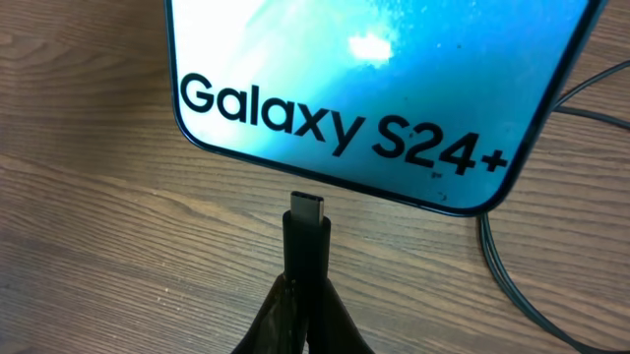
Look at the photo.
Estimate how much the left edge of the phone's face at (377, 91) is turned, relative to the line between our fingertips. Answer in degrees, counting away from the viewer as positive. 13
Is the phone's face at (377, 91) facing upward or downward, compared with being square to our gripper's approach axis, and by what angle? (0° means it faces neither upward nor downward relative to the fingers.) upward by 1°
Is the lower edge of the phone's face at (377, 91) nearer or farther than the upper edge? farther
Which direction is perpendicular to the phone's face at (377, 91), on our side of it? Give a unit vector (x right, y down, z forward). (-0.22, 0.40, -0.89)
